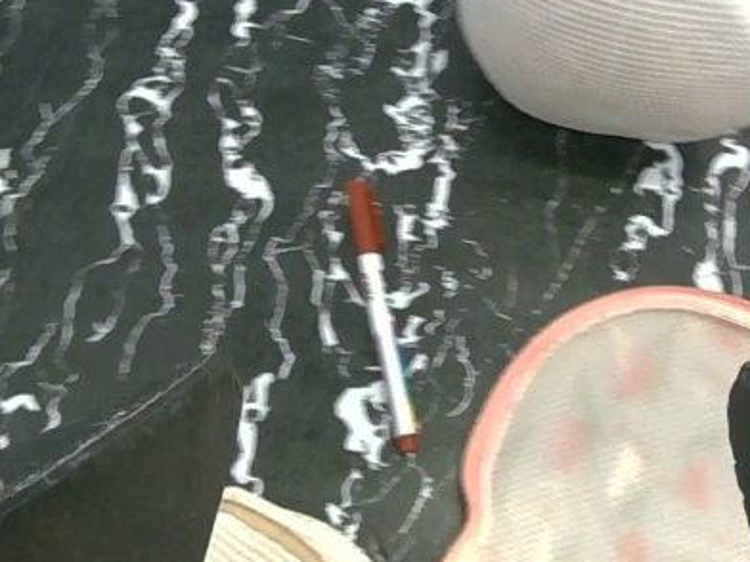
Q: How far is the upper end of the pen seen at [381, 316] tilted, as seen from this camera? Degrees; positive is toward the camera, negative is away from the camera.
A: -21
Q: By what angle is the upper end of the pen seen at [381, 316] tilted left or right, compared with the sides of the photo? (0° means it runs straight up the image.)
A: 11° left
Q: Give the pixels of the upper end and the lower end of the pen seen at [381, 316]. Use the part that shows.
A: [356, 180] and [407, 454]
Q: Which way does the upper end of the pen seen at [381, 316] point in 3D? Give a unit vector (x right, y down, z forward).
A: x=-0.17, y=-0.90, z=0.39
